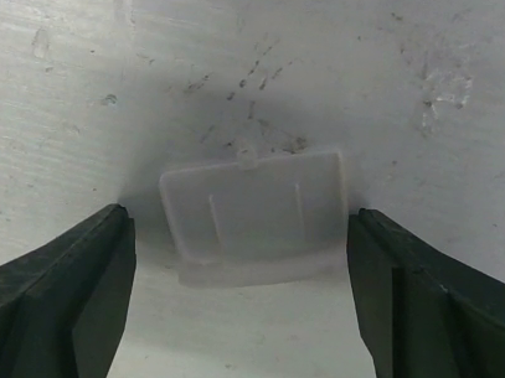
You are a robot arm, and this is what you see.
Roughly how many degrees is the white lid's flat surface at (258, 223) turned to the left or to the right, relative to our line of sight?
0°

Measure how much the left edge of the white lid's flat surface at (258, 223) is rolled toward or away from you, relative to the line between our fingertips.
1° away

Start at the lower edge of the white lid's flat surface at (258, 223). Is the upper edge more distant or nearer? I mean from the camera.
Nearer

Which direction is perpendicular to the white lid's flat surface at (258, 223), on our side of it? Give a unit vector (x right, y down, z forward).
[-0.01, 0.52, -0.85]

